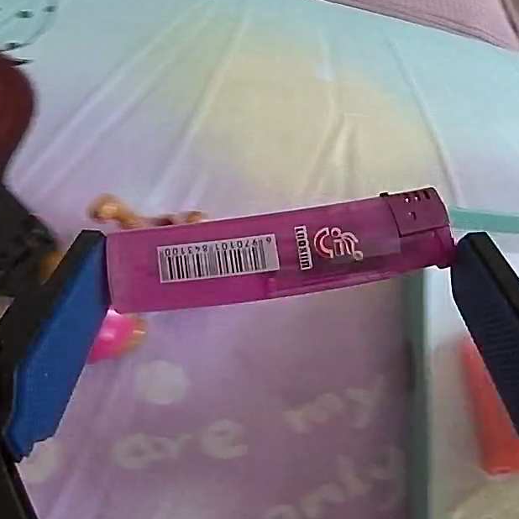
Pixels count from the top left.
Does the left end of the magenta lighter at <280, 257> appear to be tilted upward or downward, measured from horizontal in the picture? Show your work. Ends: left <107, 277>; right <450, 225>
Result: Down.
